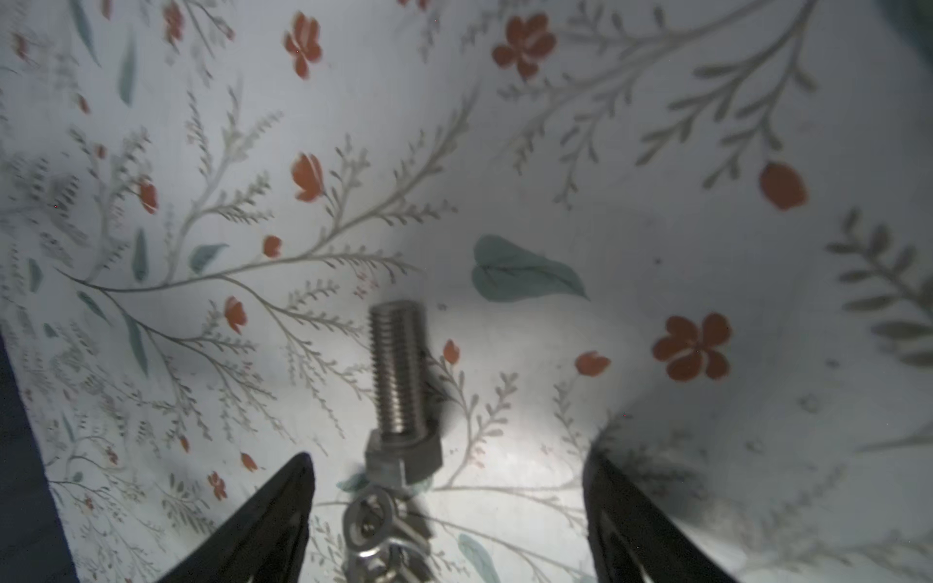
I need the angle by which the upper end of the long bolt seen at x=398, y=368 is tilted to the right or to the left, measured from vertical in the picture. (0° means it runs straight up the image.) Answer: left by 3°
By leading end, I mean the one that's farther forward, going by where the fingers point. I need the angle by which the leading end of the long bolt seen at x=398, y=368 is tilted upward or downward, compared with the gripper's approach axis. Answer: up by 62°
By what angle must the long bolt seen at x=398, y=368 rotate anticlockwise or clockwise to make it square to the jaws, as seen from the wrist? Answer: turn it clockwise by 4°
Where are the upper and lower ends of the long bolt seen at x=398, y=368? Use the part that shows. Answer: x=395, y=301 and x=402, y=442
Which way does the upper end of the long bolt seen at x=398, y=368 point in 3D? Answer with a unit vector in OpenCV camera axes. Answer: (-0.06, -1.00, -0.01)
